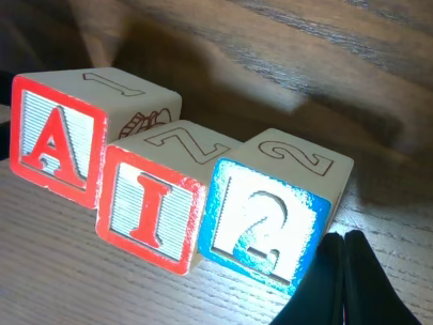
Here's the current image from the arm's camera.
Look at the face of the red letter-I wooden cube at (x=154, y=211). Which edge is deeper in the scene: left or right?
Left.

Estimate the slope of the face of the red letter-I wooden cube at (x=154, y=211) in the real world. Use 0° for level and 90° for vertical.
2°.

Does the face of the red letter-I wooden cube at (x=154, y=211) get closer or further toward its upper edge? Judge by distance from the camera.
Closer.

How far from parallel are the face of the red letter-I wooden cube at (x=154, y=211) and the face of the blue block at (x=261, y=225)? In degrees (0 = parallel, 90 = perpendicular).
2°.

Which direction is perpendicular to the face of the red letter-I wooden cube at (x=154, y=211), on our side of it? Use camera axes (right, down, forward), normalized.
x=-0.48, y=0.33, z=-0.81

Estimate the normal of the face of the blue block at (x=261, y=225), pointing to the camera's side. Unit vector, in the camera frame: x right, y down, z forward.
x=-0.48, y=0.30, z=-0.83

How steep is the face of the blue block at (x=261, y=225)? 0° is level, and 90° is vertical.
3°.

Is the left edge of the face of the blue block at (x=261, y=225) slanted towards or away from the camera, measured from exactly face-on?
Away.

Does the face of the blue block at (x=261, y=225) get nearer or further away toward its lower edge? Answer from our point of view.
Further away.

